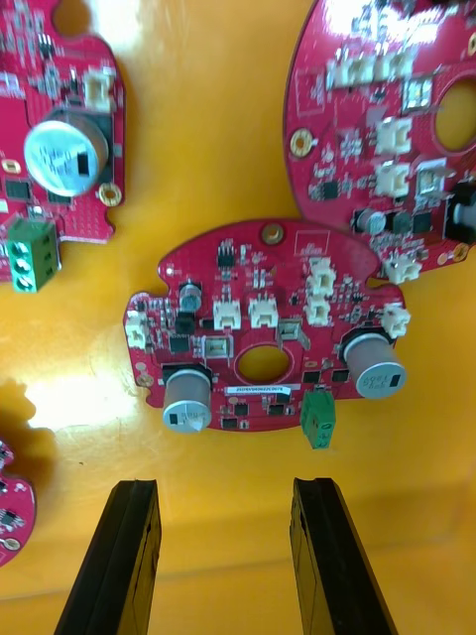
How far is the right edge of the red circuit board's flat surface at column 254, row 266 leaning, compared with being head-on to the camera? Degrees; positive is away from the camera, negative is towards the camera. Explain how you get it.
Normal (right, down, forward): [0.08, 0.58, -0.81]
Result: 7
